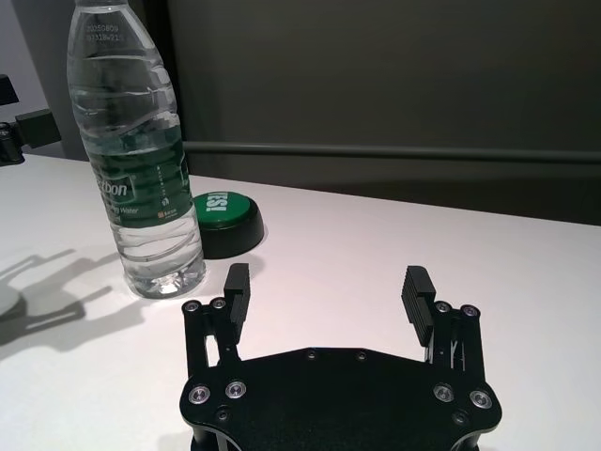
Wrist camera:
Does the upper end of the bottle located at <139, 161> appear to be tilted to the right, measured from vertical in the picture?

No

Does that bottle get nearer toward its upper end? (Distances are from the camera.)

Yes

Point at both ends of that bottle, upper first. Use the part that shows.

<99, 0> and <173, 295>

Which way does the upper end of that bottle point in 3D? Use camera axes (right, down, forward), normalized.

[-0.03, -0.88, -0.48]

